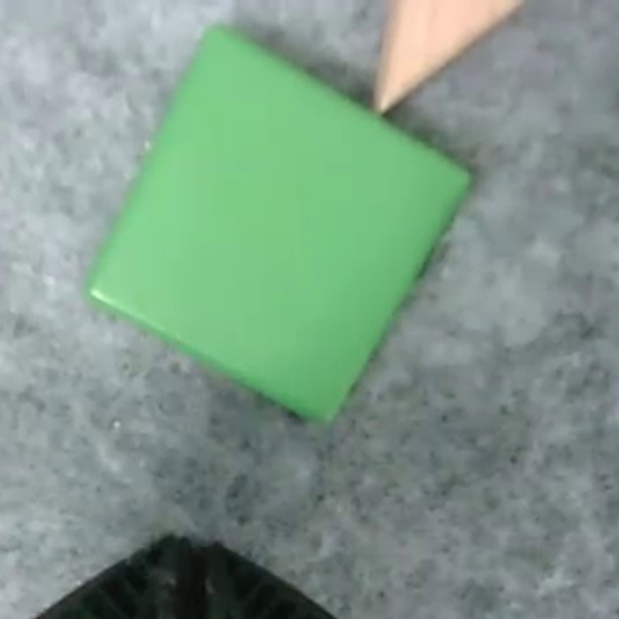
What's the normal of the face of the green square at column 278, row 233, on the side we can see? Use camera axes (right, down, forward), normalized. [0.12, 0.13, -0.98]
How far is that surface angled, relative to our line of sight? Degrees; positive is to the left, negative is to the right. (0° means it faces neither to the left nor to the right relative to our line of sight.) -5
